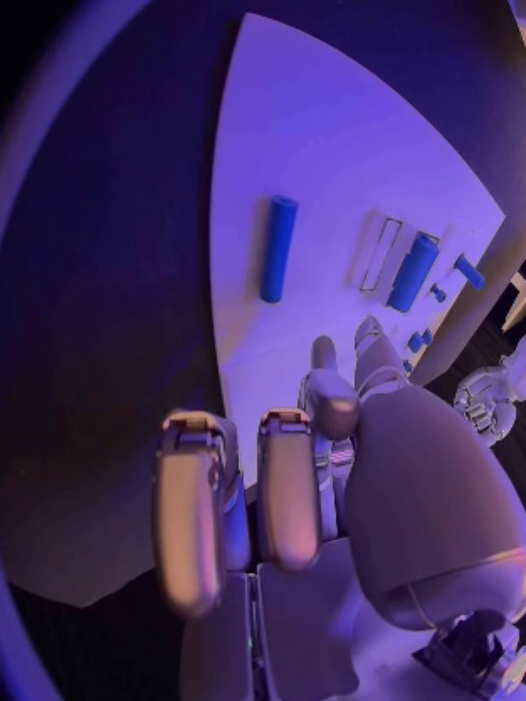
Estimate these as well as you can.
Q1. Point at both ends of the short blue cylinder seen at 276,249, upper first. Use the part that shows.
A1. 285,197 and 270,302

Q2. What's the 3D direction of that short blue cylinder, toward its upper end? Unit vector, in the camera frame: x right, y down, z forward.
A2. (0.05, -0.74, -0.67)

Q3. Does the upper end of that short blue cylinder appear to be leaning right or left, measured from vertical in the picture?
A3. Right.

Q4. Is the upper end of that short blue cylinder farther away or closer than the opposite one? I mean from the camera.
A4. Closer.

